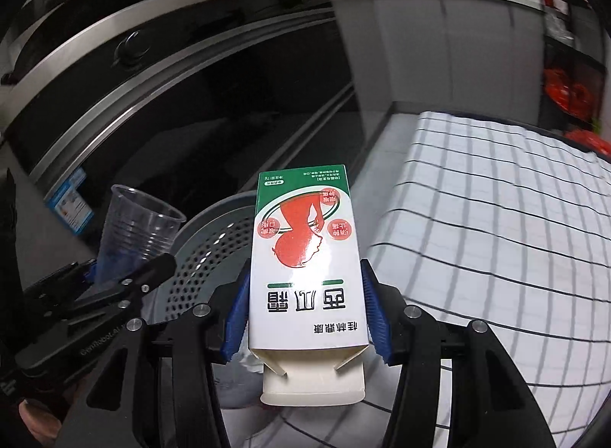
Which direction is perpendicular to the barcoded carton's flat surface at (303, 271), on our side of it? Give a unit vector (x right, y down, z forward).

x=-0.11, y=-0.49, z=-0.87

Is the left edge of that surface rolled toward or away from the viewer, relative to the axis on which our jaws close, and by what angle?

away from the viewer by 6 degrees

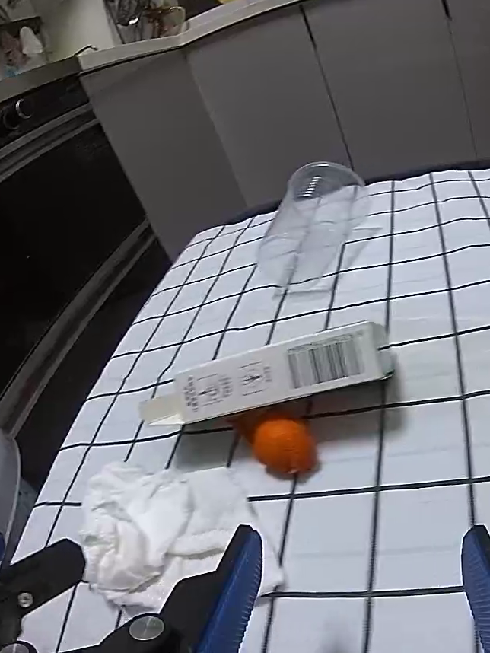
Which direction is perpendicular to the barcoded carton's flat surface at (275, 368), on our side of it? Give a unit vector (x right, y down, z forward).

x=-0.42, y=-0.17, z=-0.89

